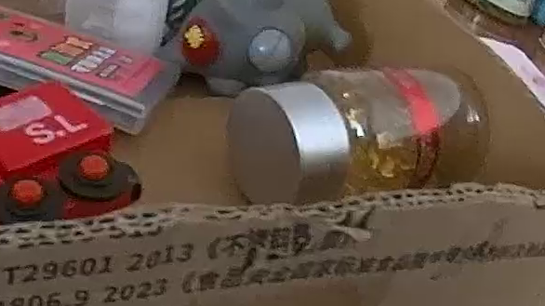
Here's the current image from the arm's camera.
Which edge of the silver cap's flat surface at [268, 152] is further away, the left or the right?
the left edge
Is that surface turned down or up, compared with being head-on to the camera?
down
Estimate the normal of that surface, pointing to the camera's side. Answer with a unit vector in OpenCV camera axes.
[-0.77, 0.15, -0.62]
